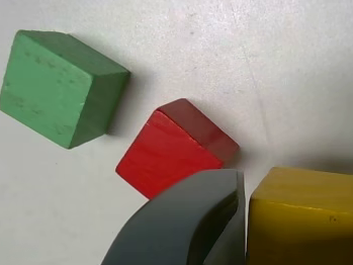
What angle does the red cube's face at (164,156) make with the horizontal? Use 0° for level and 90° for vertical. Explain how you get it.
Normal (right, down, forward): (-0.31, 0.21, -0.93)
Up: (-0.31, 0.20, -0.93)
Result: 1°
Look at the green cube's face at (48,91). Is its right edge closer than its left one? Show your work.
Normal (right, down, forward): (-0.26, 0.18, -0.95)
Result: yes
